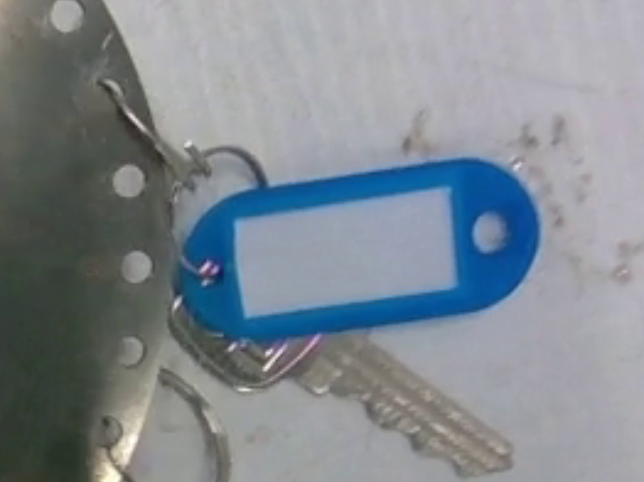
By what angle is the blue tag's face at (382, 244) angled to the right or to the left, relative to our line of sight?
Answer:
to the right by 25 degrees
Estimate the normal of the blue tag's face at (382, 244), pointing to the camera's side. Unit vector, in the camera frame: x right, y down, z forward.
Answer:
(0.38, -0.02, -0.92)
